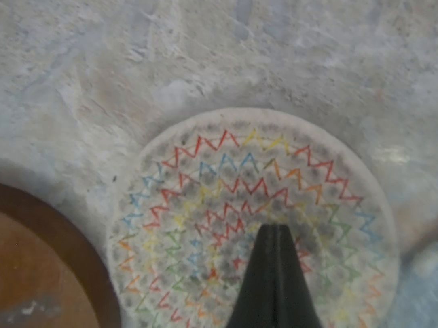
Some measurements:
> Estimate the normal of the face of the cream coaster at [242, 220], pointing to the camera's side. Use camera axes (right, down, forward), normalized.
x=-0.30, y=0.44, z=-0.85
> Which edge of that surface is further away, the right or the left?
the left edge
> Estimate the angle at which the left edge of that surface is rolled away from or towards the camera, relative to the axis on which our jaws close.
away from the camera by 6°
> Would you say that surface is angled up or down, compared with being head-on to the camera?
down
